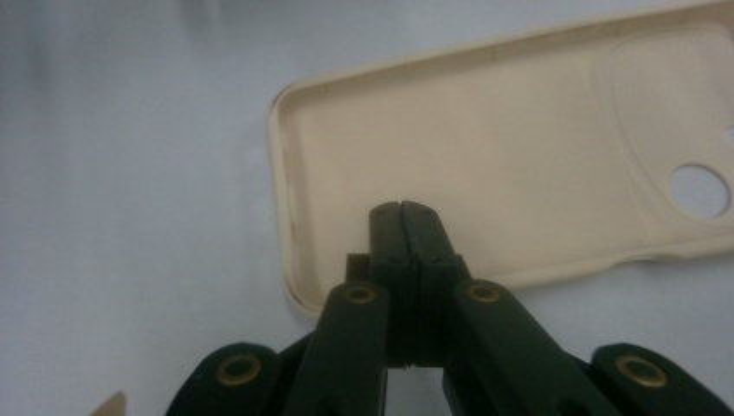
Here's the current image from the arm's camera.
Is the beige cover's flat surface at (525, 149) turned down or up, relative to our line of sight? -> Up.
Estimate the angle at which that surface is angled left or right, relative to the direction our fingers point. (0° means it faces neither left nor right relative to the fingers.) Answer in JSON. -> {"direction": "left", "degrees": 8}
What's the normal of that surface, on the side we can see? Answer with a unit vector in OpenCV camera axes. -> [-0.10, -0.29, -0.95]
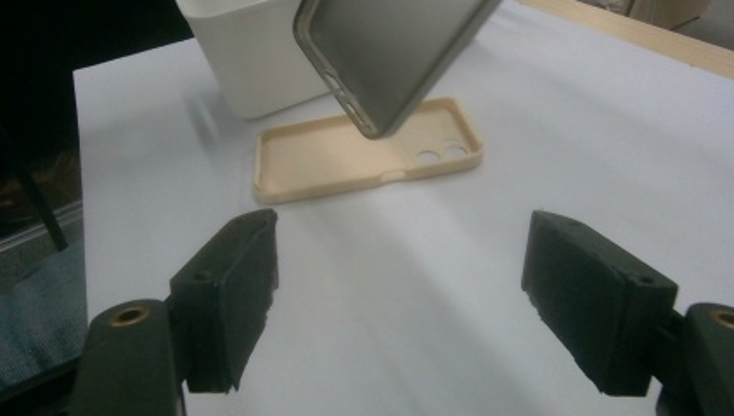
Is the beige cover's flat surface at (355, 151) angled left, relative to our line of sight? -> Yep.
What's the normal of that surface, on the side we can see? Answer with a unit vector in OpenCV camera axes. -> [-0.09, -0.65, -0.76]
